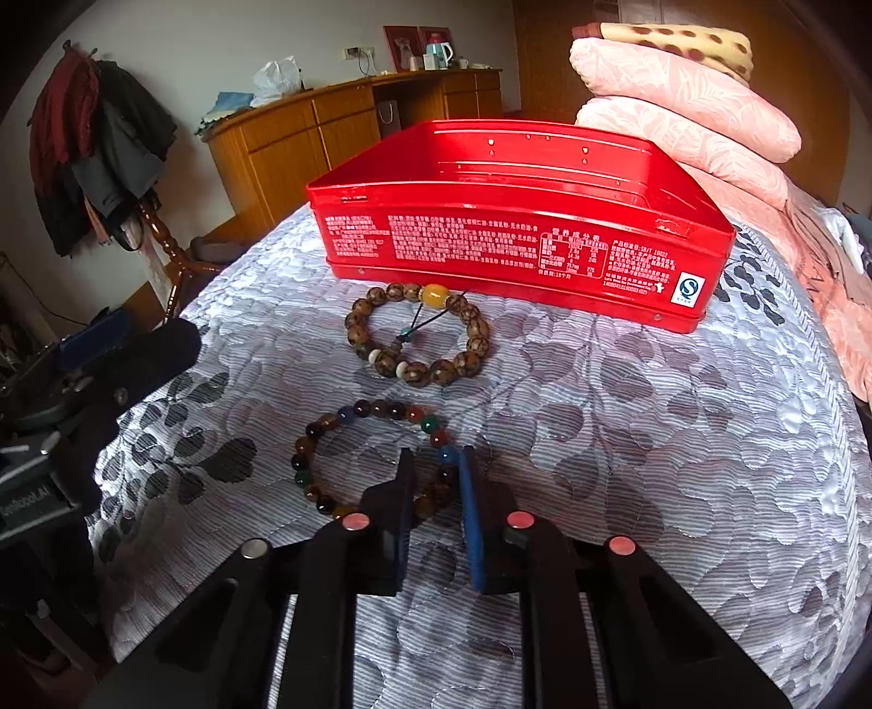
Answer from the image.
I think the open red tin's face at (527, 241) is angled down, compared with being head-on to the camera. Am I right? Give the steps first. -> Normal (right, down, forward): (-0.32, 0.72, -0.61)
Result: Yep.
